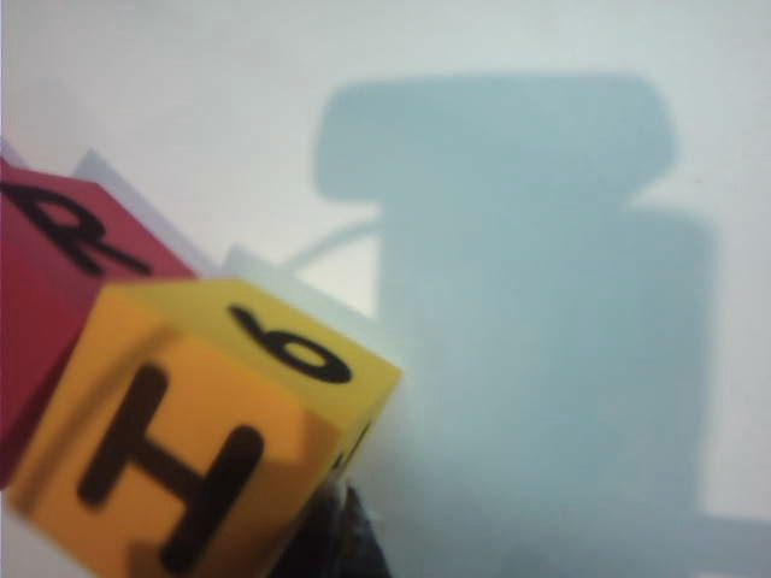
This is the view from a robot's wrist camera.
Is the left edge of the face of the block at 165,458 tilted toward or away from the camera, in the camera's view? away
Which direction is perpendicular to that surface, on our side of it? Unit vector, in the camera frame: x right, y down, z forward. (-0.12, -0.04, -0.99)
